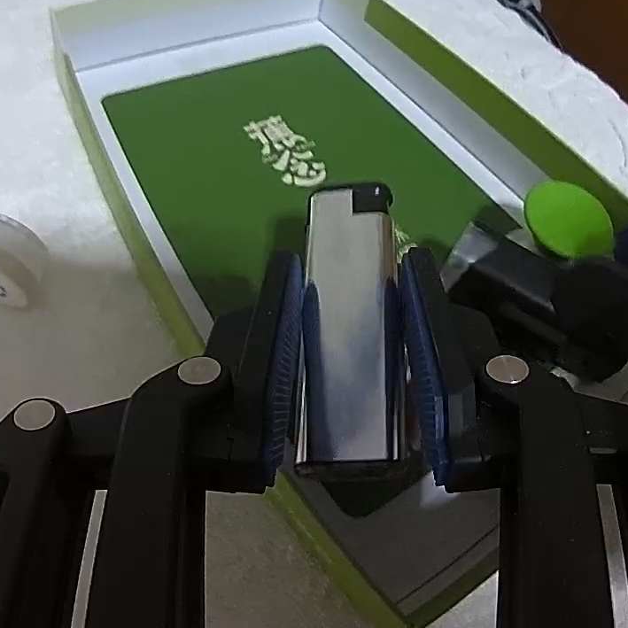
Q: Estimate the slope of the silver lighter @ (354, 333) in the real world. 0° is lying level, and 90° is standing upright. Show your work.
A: Ends: lower (352, 482); upper (355, 182)
Axis, upper to lower (right, down, forward): [-0.05, 0.91, -0.41]
Up: [0.10, -0.46, -0.88]
Result: 4°.
